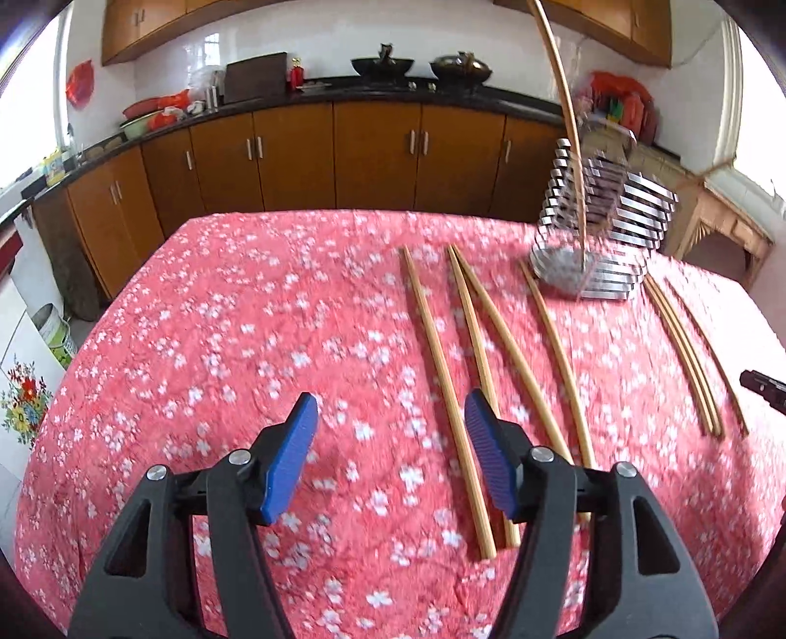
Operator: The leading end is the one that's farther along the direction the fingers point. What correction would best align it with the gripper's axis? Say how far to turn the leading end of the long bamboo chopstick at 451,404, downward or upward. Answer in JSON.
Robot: {"turn": "down", "degrees": 28}
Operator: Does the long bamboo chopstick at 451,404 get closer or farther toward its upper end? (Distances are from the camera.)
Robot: Farther
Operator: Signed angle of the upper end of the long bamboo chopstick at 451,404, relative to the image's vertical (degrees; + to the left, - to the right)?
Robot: 16
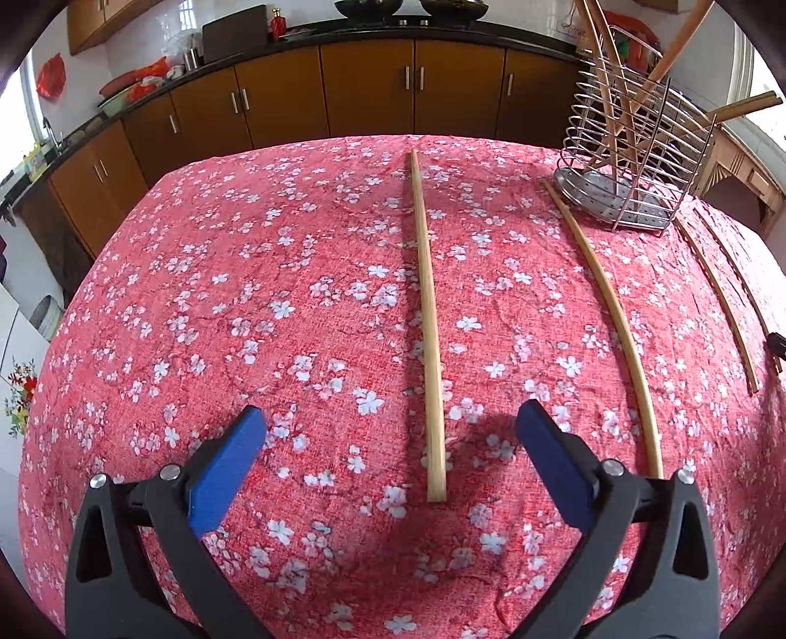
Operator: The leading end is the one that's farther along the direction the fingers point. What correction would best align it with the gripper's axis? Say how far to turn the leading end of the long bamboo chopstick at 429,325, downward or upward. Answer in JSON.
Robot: {"turn": "down", "degrees": 41}
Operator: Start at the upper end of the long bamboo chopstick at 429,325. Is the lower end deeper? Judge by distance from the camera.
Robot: No
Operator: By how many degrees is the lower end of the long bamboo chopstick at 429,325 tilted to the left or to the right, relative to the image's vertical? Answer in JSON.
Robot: {"direction": "right", "degrees": 4}
